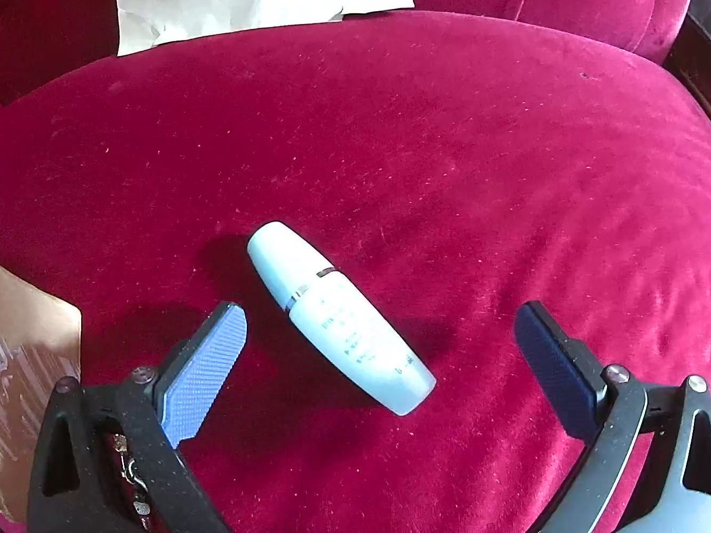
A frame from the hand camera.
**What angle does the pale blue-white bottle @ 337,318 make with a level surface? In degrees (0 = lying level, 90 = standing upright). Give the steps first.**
Ends: upper 261,226; lower 419,404
Axis, lower to upper (right, down, forward): x=-0.66, y=-0.72, z=0.20
Up: x=-0.03, y=-0.30, z=-0.95
Result: 3°

